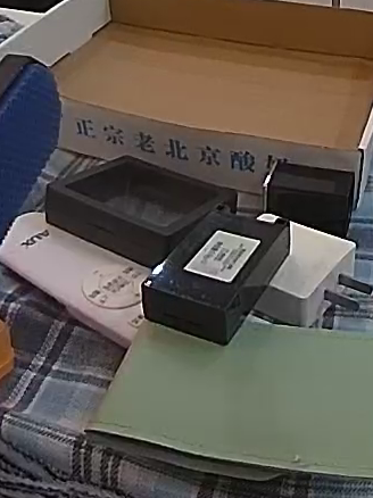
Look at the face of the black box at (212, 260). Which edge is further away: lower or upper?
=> Upper.
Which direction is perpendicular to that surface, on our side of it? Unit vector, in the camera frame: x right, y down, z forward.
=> x=0.00, y=-0.80, z=-0.60
